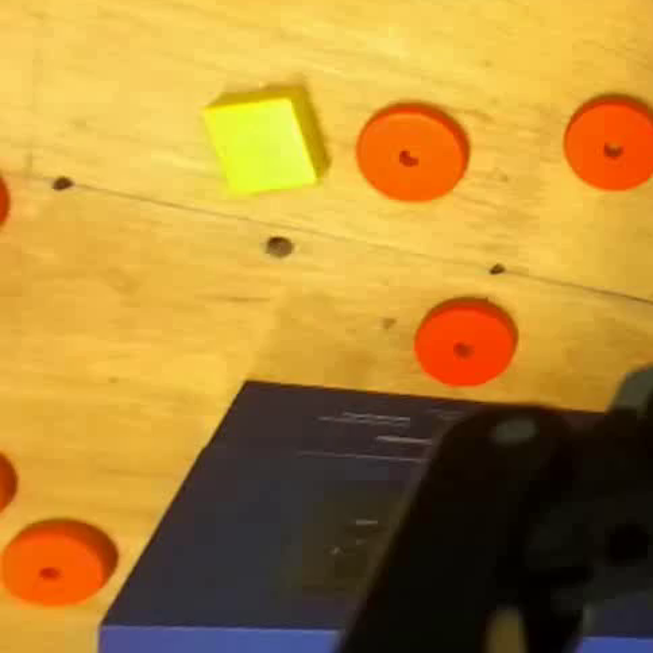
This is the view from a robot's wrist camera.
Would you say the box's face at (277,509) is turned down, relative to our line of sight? no
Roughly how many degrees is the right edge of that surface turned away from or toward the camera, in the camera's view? 0°
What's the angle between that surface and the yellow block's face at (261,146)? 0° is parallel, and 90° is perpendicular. 89°
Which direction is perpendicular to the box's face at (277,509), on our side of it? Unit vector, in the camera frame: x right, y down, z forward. x=0.05, y=-0.85, z=-0.52
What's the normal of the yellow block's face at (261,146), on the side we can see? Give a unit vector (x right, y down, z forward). x=-0.21, y=0.50, z=-0.84
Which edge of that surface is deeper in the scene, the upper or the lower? the lower edge
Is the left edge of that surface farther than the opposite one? yes
